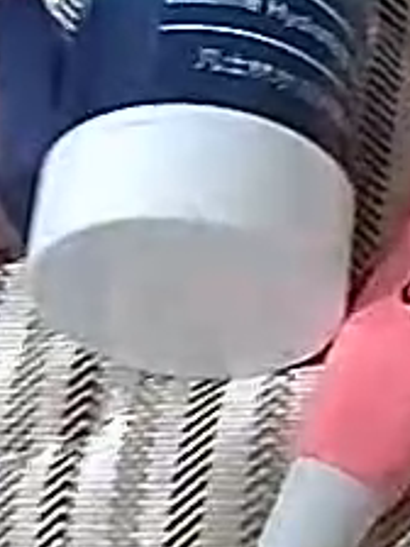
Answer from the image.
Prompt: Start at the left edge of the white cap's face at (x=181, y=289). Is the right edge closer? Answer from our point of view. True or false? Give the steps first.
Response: Normal (right, down, forward): (-0.11, 0.83, -0.54)
Result: true

